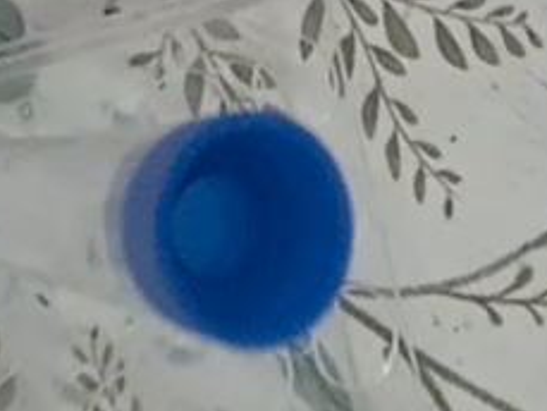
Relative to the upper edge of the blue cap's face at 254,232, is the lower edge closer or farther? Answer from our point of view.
farther
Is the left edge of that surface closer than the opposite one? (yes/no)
yes
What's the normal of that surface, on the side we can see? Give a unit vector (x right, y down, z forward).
x=0.24, y=0.13, z=-0.96
